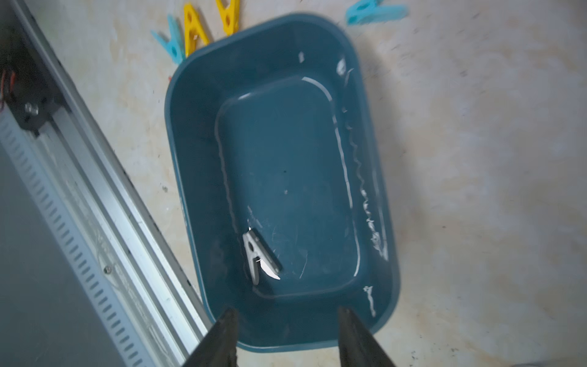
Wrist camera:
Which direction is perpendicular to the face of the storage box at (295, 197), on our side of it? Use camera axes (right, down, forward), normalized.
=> (-0.15, -0.02, -0.99)
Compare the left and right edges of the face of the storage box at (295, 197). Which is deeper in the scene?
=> Left
